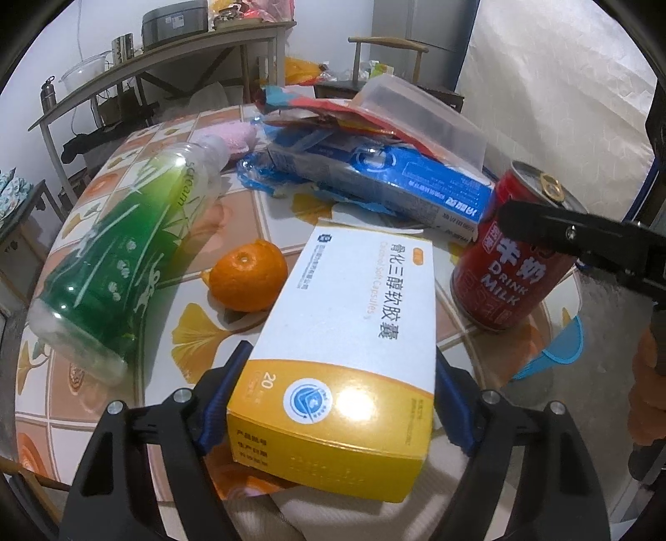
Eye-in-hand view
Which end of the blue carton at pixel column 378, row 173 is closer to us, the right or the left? right
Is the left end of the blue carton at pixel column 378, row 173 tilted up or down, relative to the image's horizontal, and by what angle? up by 20 deg
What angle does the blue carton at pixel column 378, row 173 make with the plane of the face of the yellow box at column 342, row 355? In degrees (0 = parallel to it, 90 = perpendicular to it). 10 deg
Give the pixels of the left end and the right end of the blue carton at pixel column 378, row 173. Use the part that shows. column 268, row 142 and column 484, row 219
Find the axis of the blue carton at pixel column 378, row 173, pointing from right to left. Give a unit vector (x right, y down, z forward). x=-0.88, y=-0.41, z=0.24
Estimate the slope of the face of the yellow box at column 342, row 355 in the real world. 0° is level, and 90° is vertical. 10 deg
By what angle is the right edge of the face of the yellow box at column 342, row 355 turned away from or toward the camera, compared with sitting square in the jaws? toward by 2 deg
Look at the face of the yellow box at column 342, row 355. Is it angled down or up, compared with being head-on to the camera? up
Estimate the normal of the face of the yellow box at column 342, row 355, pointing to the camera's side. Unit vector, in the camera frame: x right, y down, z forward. x=-0.02, y=-0.76, z=-0.65
